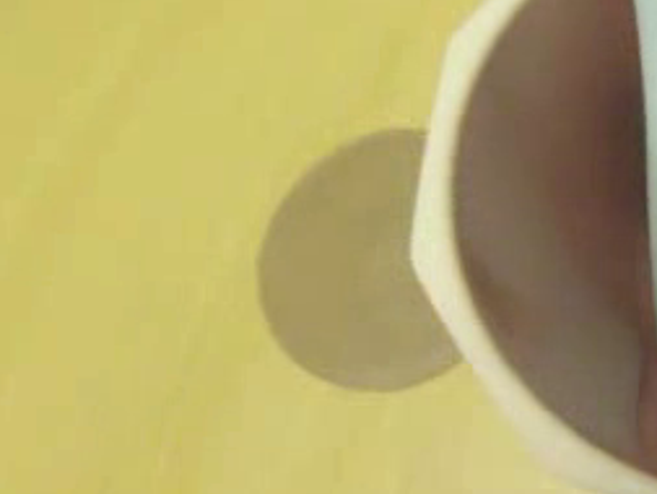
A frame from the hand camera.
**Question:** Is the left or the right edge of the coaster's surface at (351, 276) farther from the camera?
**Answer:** the left edge

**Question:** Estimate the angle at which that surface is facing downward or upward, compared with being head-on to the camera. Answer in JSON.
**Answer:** {"direction": "up", "degrees": 21}

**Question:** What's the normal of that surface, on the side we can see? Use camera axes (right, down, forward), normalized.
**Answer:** [-0.52, -0.35, -0.78]

